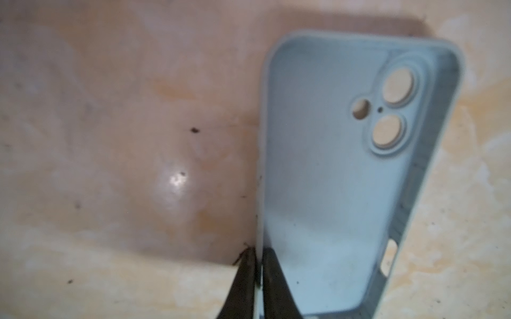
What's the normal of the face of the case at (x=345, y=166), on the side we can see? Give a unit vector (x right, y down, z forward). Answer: (0.11, 0.32, -0.94)
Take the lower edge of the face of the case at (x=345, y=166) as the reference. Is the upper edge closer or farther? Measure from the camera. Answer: closer
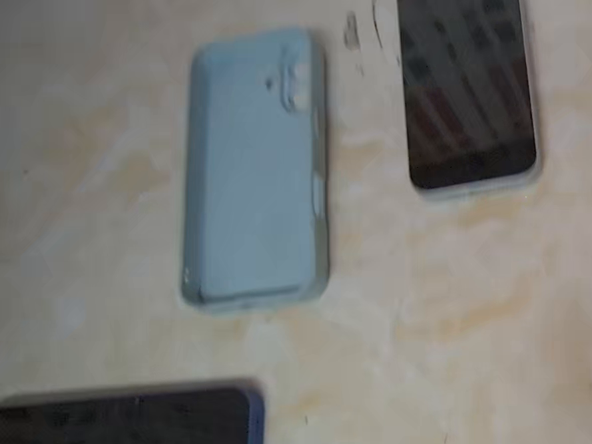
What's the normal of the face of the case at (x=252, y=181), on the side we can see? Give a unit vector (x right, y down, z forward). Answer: (-0.59, -0.41, -0.69)
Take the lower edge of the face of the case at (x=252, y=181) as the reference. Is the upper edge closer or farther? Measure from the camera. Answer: farther
